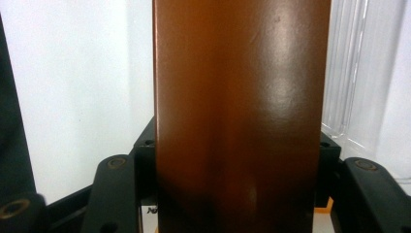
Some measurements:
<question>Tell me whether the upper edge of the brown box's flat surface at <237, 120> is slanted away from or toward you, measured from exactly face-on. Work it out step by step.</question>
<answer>Normal (right, down, forward): (-0.03, 0.19, -0.98)
Result: Toward me</answer>
